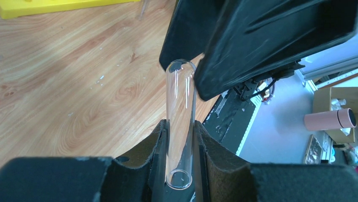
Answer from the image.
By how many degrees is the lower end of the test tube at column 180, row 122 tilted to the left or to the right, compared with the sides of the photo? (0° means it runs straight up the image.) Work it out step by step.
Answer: Ends: lower column 177, row 189; upper column 183, row 59
Result: 2° left
